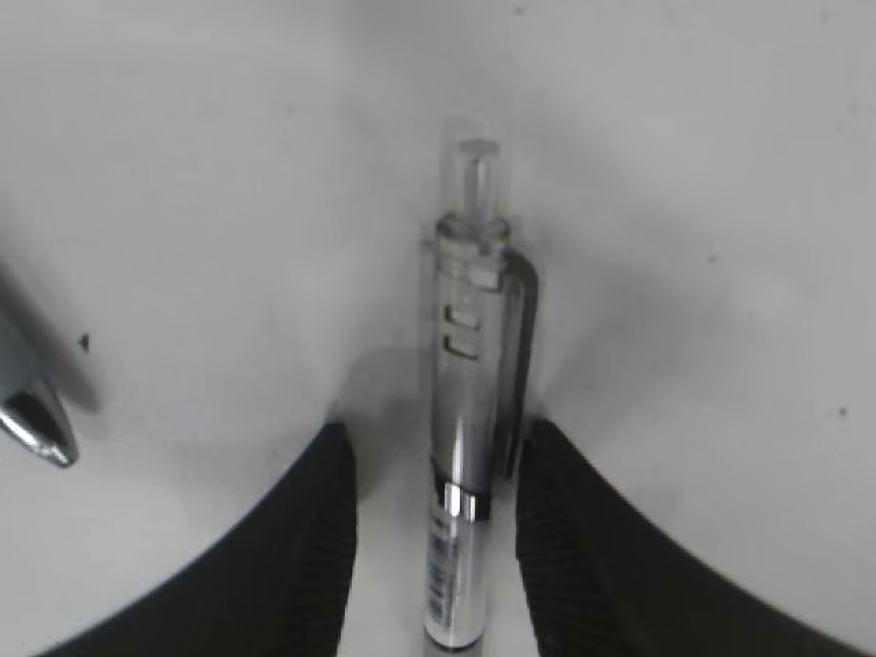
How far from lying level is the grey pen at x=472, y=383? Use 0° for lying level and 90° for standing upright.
3°

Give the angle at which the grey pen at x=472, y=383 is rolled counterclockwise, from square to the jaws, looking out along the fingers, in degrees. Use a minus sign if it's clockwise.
-2

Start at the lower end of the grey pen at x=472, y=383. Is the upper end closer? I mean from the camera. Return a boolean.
True

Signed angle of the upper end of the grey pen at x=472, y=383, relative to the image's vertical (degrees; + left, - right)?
-4

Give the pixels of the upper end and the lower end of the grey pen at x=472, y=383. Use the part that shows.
x=491, y=140 and x=453, y=652

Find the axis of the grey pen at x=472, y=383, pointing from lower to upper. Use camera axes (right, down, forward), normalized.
(0.04, -0.89, -0.45)

